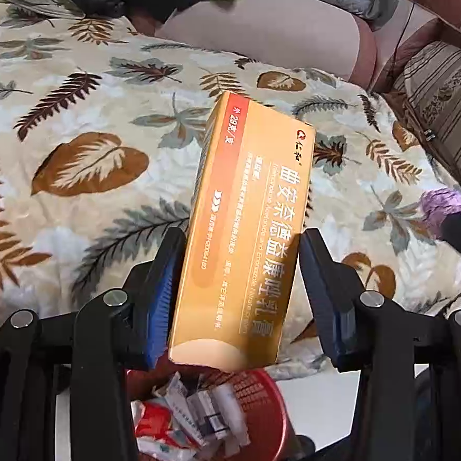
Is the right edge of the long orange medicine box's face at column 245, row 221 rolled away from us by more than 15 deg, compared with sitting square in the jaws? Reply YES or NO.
YES
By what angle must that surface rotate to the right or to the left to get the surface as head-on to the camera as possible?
turn it 27 deg left
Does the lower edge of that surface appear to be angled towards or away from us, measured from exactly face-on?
towards
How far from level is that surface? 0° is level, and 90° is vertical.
26 deg
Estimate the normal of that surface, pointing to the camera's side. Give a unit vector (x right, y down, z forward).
[0.40, -0.18, -0.90]
